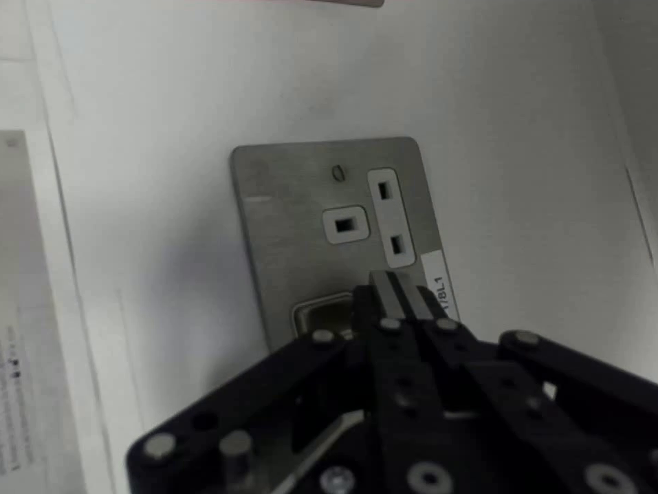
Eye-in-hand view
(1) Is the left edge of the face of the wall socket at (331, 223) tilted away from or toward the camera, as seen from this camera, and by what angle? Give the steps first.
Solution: Normal (right, down, forward): (0.51, -0.17, -0.84)
Result: 32° toward.
